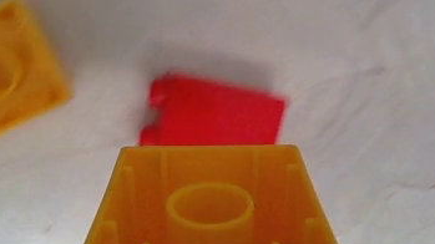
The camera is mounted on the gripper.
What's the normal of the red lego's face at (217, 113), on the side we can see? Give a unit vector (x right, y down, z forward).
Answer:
(0.21, 0.21, -0.95)
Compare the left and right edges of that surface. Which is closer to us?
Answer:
the left edge
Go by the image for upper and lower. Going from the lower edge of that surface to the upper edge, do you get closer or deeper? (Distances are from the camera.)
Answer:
closer
